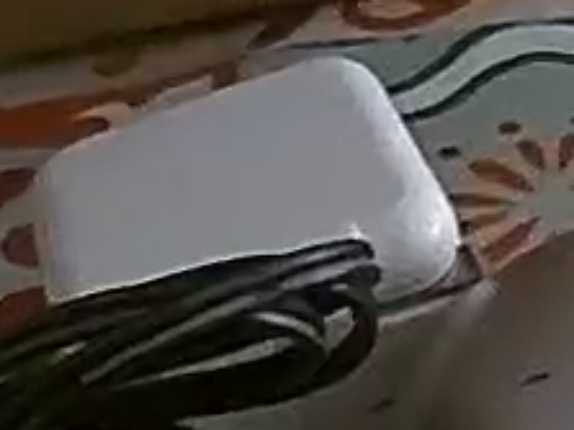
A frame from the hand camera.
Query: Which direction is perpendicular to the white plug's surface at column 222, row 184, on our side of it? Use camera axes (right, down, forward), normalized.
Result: [-0.22, -0.80, -0.56]
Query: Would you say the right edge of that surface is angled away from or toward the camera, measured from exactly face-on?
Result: Toward
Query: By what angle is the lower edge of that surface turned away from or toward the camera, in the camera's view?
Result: 57° toward
